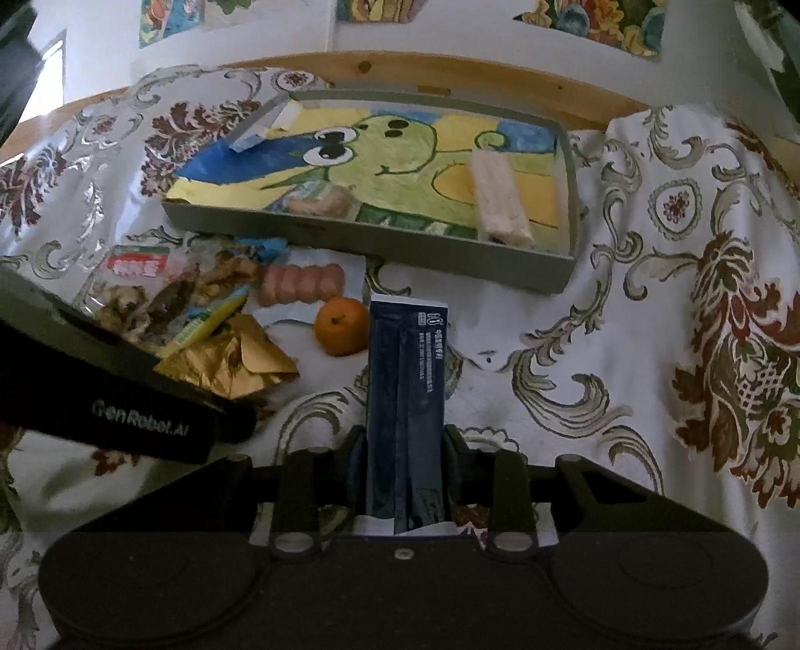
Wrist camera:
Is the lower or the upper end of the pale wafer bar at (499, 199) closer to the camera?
Lower
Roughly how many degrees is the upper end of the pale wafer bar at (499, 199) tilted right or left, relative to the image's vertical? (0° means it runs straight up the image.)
13 degrees left
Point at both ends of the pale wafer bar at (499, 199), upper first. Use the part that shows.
(485, 146) and (510, 251)
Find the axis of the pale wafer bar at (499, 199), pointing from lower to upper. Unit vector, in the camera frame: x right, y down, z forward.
(0.06, -0.81, 0.59)
